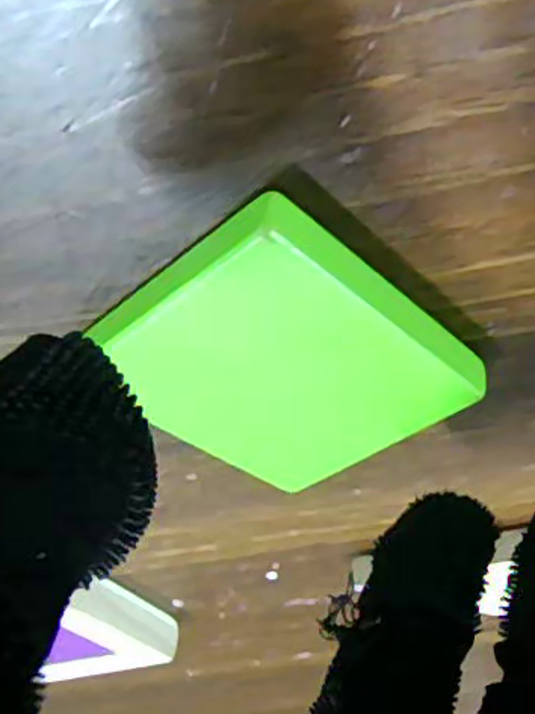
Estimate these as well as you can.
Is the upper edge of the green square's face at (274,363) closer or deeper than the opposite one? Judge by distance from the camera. closer
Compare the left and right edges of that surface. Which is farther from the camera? left
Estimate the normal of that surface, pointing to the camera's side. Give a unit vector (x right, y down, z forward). x=-0.10, y=0.77, z=-0.63
